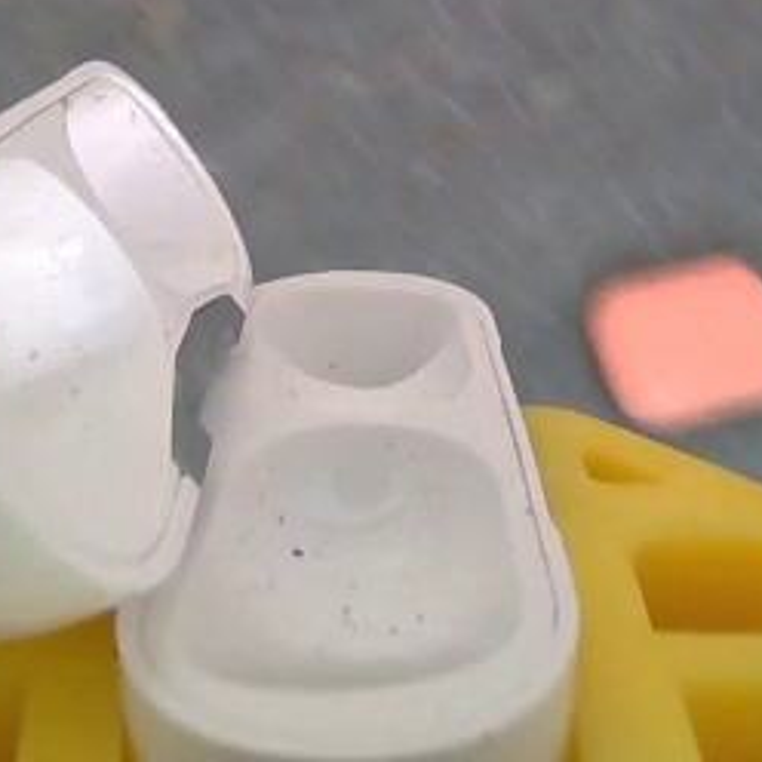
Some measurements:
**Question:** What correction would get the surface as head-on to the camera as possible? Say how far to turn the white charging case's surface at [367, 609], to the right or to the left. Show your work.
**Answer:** Normal (right, down, forward): [-0.06, -0.76, -0.64]
Result: turn it 5° right

